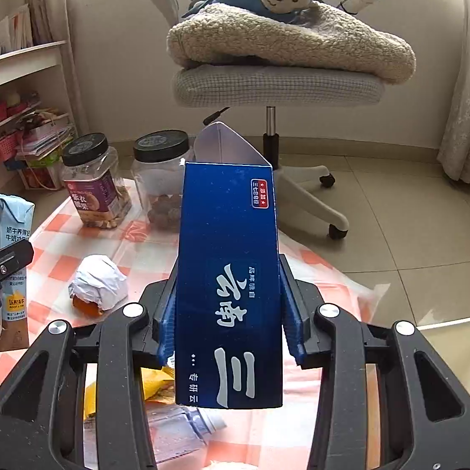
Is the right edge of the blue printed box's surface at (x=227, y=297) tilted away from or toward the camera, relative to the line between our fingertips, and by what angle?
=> away from the camera by 5 degrees
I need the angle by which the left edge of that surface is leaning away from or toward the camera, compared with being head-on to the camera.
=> toward the camera by 4 degrees
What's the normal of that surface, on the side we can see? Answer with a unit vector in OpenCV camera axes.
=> (0.09, -0.30, -0.95)
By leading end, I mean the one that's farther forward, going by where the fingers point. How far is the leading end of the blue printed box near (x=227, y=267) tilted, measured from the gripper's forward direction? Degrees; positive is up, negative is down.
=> 50
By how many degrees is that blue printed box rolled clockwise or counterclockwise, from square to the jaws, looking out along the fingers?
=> counterclockwise by 1 degree
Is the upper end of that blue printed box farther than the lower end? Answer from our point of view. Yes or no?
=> yes
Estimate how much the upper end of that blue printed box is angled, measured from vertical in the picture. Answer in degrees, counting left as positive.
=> 1
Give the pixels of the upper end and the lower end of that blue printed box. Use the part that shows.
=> (x=226, y=122) and (x=230, y=409)
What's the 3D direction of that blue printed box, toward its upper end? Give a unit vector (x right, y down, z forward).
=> (-0.02, -0.96, 0.30)
